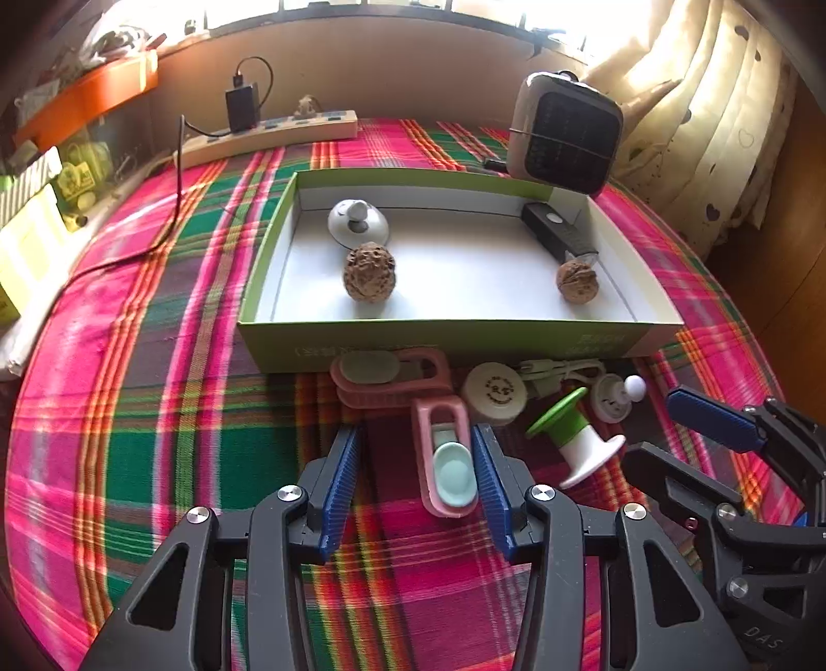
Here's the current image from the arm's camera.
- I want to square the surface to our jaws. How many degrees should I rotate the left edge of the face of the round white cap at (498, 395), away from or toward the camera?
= Turn it away from the camera by 5 degrees
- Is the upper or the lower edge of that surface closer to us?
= The lower edge
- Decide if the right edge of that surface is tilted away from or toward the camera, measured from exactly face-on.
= Away from the camera
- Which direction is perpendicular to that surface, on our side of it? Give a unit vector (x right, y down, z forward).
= x=0.10, y=-0.58, z=-0.81
